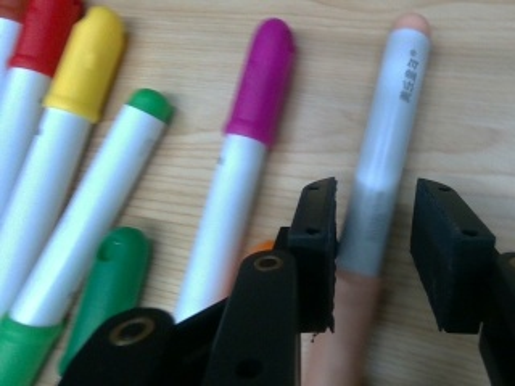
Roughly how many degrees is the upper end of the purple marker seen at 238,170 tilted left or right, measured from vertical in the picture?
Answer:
16° right
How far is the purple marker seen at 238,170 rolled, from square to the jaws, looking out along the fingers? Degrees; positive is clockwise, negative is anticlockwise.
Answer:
14
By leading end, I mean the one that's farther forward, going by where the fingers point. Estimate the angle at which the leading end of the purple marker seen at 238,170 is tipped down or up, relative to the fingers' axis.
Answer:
64° up
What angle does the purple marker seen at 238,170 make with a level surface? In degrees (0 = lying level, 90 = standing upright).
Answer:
2°
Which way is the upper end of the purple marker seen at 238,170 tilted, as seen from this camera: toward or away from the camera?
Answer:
Away
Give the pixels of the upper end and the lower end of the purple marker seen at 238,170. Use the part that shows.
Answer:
281,20 and 194,323
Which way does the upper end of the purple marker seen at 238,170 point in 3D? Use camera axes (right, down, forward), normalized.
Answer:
x=0.26, y=-0.96, z=0.09
